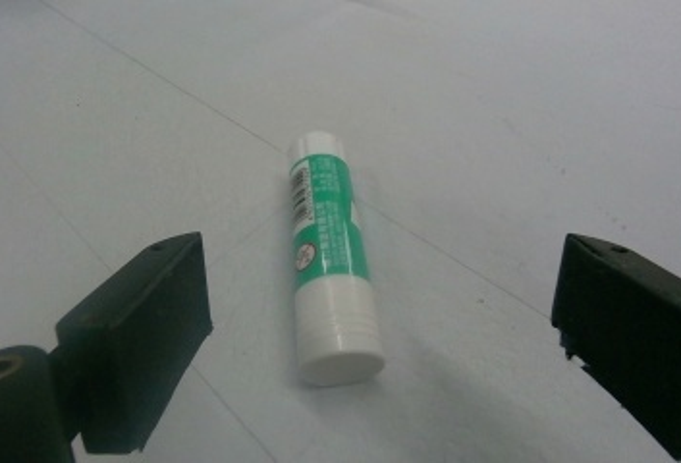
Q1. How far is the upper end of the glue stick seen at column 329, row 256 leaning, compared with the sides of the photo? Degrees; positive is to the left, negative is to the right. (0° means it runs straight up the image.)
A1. 7

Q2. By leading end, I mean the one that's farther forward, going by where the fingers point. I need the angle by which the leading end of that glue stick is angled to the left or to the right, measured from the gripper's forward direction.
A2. 9 deg to the left

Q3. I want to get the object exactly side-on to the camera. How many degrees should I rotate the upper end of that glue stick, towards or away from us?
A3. turn it 37 deg towards us

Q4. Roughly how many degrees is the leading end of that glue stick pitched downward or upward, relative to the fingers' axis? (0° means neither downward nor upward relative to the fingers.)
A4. 35 deg upward

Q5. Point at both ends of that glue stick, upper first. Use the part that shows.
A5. column 314, row 132 and column 345, row 383

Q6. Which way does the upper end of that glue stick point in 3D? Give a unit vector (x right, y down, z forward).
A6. x=-0.12, y=-0.79, z=0.60

